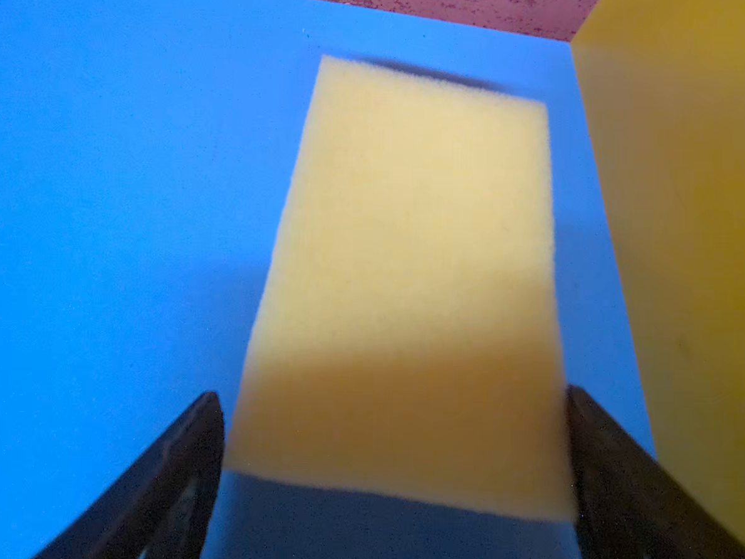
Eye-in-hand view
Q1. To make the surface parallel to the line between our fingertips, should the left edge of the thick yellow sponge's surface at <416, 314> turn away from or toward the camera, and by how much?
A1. Turn it 6° away from the camera

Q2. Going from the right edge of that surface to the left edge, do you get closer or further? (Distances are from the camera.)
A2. Closer

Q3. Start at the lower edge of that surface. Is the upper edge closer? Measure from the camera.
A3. No

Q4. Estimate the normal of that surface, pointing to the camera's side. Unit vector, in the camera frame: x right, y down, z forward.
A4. [0.09, -0.27, -0.96]

